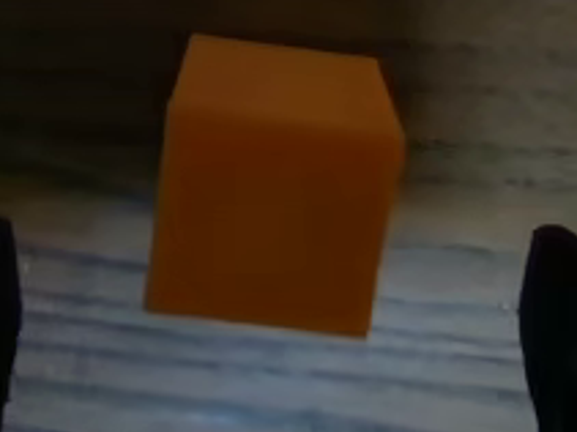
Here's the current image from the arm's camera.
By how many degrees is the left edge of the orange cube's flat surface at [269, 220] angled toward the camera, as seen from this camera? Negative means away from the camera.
1
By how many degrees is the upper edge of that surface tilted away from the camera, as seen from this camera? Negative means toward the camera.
-25
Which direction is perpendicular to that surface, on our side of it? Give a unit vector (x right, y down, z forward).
(0.03, 0.41, -0.91)
